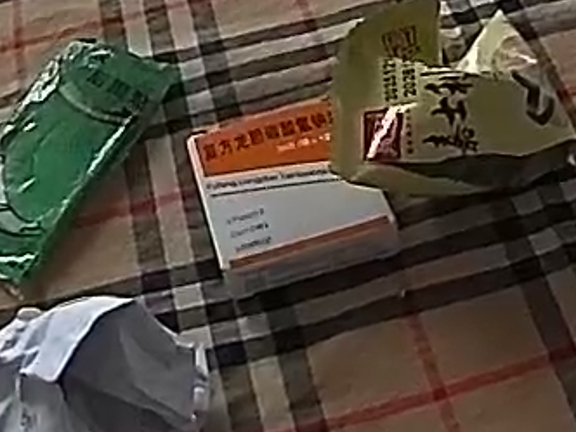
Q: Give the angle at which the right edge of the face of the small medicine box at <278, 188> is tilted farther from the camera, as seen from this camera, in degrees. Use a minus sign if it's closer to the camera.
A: -7
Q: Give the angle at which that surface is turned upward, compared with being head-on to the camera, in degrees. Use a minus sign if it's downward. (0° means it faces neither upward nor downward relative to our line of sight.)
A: 34
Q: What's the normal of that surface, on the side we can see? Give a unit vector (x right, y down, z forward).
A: x=-0.10, y=-0.54, z=-0.84
